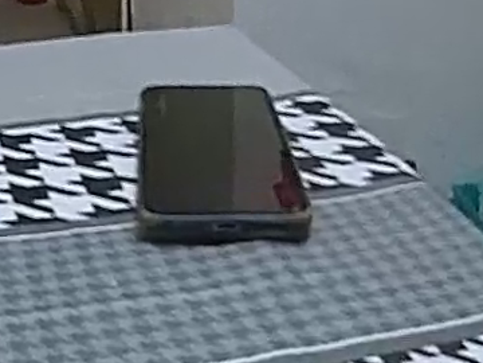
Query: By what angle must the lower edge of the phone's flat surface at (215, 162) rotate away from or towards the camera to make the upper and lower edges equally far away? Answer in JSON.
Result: {"turn": "away", "degrees": 65}
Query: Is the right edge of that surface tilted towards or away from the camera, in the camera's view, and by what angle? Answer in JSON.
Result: {"direction": "away", "degrees": 3}
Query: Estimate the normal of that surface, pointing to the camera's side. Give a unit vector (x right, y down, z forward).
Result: (0.04, -0.89, -0.45)
